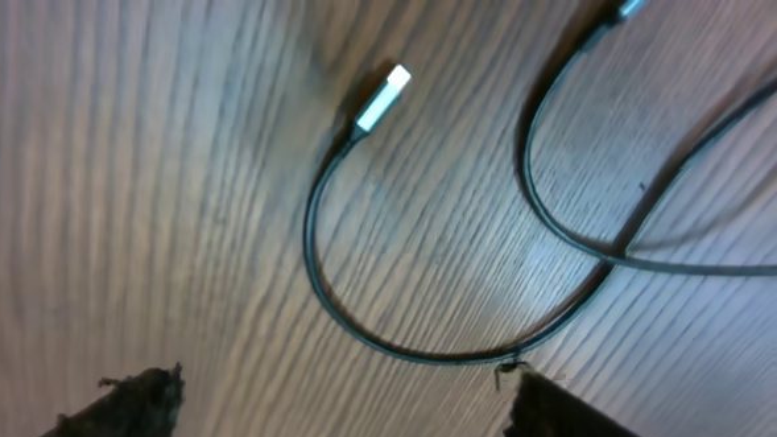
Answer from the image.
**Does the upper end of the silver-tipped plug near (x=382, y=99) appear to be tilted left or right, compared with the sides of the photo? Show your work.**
Ends: upper (x=405, y=70); lower (x=360, y=128)
Result: right

